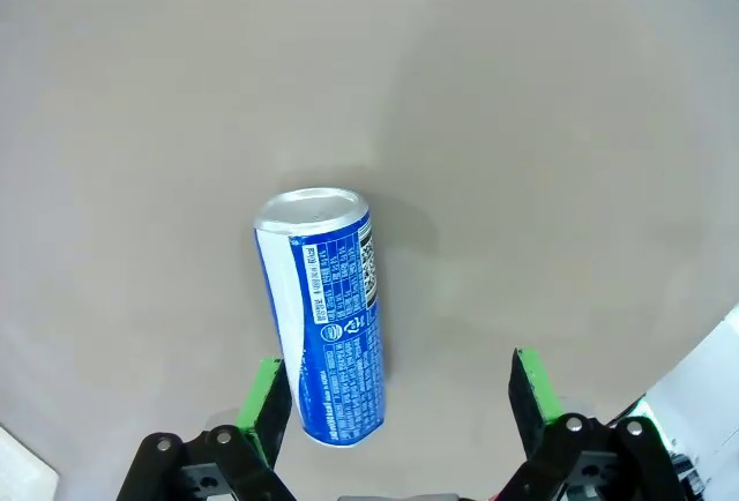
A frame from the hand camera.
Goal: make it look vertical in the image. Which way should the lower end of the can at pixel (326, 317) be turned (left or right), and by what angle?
Turn it left by 10 deg
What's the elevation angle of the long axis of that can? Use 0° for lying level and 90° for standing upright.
2 deg
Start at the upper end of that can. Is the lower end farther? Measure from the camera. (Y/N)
Y
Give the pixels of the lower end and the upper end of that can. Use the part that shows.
(351, 445) and (304, 189)
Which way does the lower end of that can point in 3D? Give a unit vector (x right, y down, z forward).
[0.10, 0.90, 0.42]
